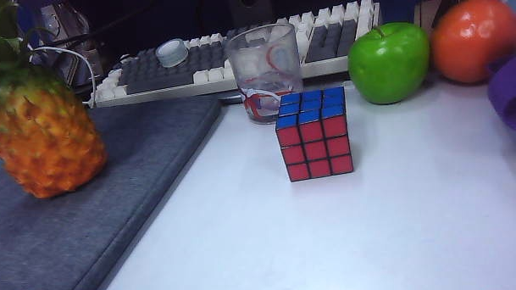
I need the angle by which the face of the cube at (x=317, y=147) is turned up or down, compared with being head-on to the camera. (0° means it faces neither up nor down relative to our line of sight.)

down by 31°

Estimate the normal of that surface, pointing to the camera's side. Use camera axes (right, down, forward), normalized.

[-0.08, 0.52, -0.85]

